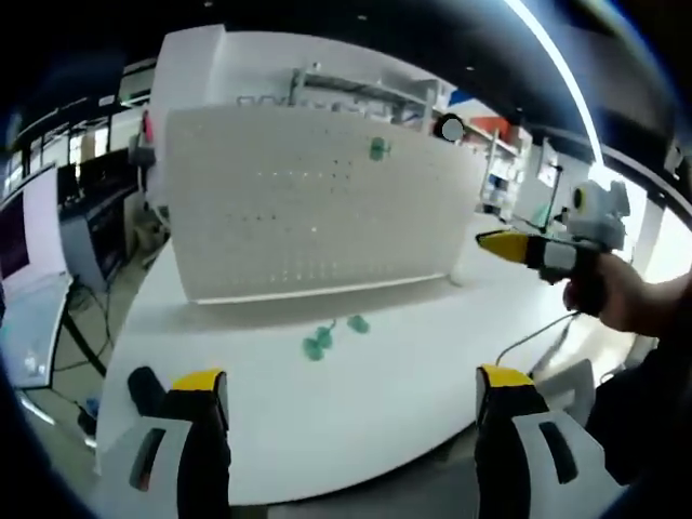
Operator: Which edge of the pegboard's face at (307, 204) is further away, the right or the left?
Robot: The right edge.
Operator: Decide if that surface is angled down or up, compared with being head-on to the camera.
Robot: Down.
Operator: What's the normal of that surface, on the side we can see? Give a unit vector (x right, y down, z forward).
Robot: [0.37, 0.49, -0.79]
